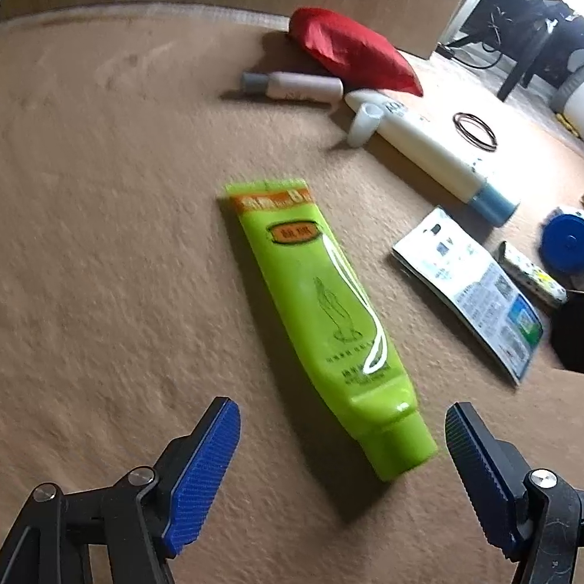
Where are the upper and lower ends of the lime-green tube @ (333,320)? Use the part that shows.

(258,169) and (409,470)

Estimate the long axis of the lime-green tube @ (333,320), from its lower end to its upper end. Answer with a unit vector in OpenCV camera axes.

(-0.38, -0.83, 0.41)

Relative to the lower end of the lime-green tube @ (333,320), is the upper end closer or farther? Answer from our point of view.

Farther

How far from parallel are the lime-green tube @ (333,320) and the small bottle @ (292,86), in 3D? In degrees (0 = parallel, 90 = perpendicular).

79 degrees

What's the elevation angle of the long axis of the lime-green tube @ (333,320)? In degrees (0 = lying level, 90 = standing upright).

4 degrees

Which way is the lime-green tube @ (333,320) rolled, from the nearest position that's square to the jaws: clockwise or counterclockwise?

Counterclockwise

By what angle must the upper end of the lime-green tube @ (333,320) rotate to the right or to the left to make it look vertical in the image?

Turn it to the right by 27 degrees

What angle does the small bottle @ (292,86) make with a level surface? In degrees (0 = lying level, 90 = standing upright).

2 degrees

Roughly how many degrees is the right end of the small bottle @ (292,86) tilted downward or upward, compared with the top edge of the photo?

Downward by 5 degrees

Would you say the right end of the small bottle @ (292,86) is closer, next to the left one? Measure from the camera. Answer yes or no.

No

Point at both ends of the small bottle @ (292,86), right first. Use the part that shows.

(343,92) and (241,83)

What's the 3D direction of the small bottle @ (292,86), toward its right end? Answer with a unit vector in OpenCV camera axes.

(0.96, -0.09, 0.26)

